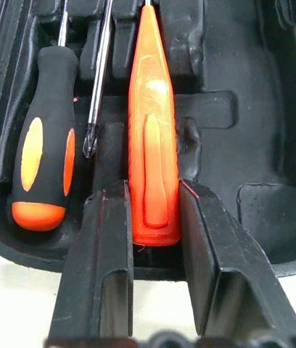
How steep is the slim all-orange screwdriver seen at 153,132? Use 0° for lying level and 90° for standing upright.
13°

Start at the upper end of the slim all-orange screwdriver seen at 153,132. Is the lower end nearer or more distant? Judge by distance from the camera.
Nearer

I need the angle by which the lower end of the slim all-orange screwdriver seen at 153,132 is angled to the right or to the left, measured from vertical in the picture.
To the right by 3°

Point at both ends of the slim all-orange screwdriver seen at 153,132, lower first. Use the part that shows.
158,246 and 147,5

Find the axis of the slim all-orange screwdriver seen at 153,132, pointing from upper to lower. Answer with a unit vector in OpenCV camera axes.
(0.03, 0.92, -0.40)

